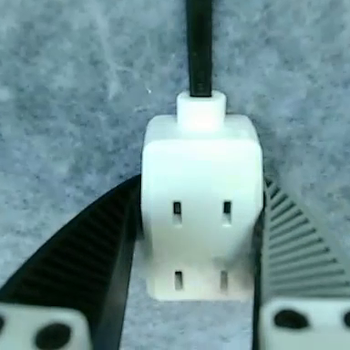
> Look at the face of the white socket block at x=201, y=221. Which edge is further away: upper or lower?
the lower edge
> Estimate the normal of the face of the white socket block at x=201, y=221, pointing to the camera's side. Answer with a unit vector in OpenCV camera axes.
x=-0.03, y=0.45, z=-0.89
